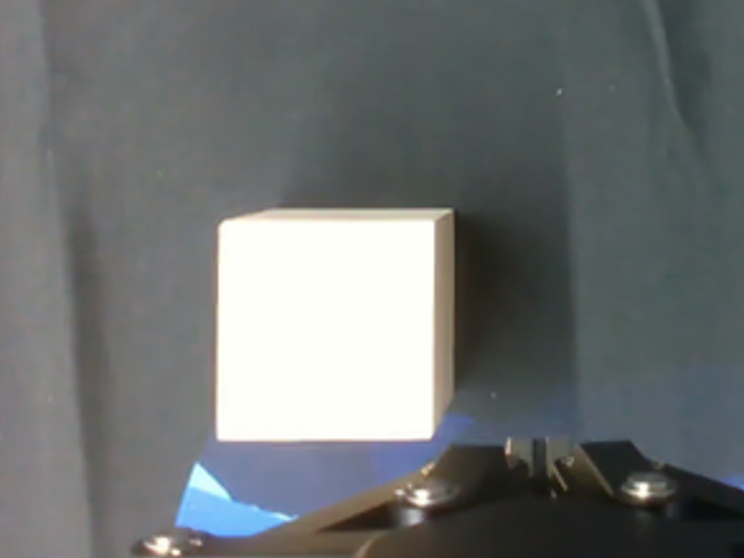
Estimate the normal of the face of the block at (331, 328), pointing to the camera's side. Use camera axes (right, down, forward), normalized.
(-0.14, 0.11, -0.98)
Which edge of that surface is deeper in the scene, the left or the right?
left
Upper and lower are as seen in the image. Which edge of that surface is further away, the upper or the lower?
lower
